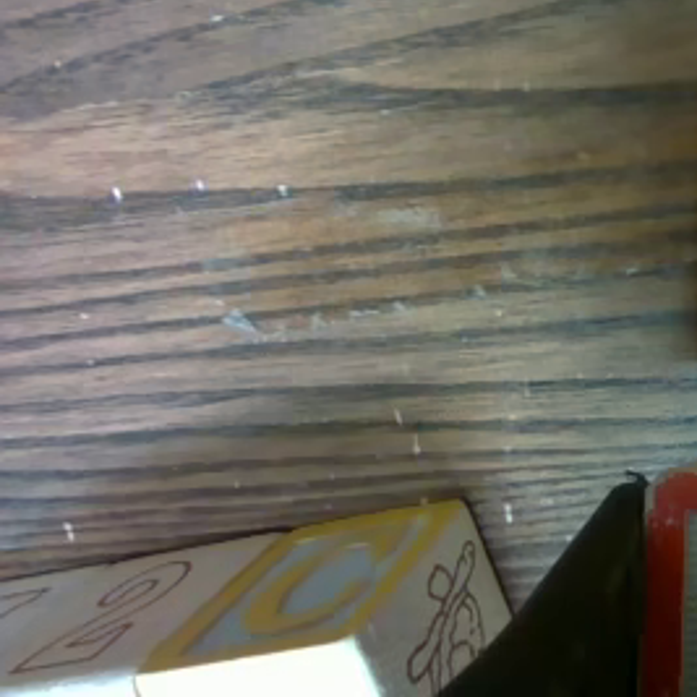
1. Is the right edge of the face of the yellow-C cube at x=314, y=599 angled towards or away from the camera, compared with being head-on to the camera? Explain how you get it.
Normal (right, down, forward): [-0.36, -0.90, -0.24]
Result: towards
